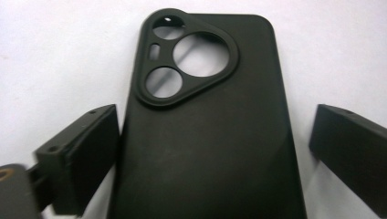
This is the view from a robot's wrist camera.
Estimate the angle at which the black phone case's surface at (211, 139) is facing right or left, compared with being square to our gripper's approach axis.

right by 1 degree

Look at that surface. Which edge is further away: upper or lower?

the upper edge

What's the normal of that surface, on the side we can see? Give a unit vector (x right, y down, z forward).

(0.01, -0.39, -0.92)

